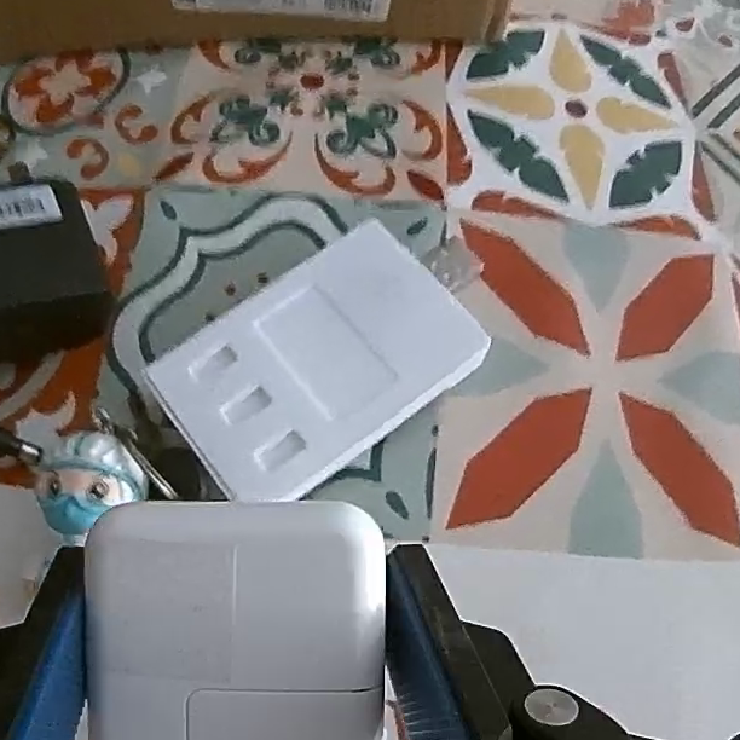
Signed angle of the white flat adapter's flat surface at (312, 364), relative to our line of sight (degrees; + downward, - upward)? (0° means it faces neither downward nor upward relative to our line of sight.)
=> -24
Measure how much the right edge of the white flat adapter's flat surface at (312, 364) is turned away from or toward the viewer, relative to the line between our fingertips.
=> Toward the viewer by 7 degrees.
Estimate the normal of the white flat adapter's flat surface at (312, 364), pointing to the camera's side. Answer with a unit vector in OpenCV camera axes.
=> (0.05, -0.40, -0.92)
